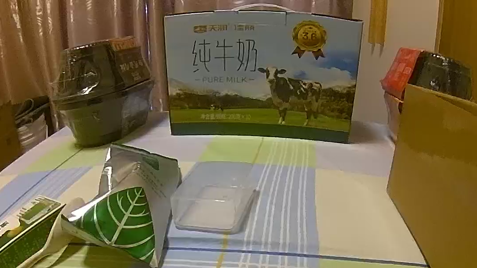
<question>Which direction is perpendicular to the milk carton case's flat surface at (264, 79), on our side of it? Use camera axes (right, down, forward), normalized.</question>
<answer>[-0.12, 0.29, -0.95]</answer>
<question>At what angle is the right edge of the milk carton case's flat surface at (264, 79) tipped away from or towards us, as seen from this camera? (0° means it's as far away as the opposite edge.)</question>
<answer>towards us by 3 degrees</answer>
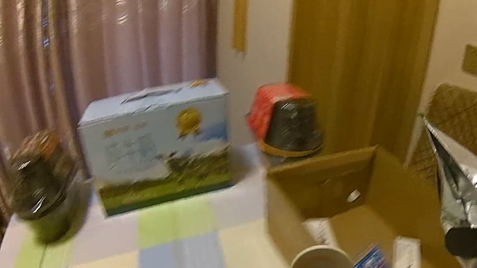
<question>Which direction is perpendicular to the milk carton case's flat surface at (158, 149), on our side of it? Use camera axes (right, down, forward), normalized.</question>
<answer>[0.27, 0.39, -0.88]</answer>
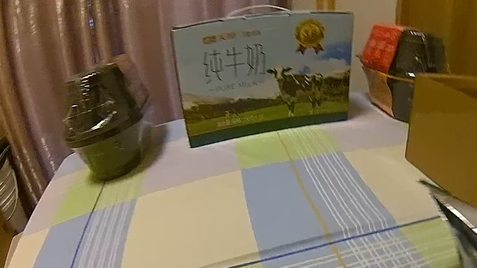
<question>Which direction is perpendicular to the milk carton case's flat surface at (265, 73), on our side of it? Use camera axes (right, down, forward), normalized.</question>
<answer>[0.15, 0.35, -0.92]</answer>
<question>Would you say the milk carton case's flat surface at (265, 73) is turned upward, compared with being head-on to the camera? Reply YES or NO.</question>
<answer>NO</answer>
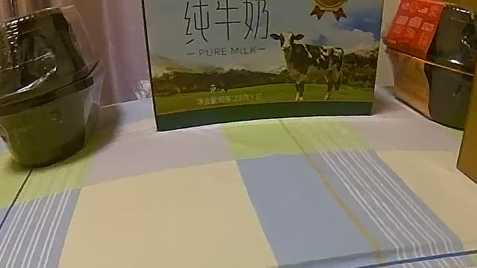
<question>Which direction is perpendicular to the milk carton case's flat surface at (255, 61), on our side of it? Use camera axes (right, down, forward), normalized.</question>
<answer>[0.23, 0.34, -0.91]</answer>
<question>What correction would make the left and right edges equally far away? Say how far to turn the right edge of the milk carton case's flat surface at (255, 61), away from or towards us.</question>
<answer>turn it towards us by 15 degrees</answer>
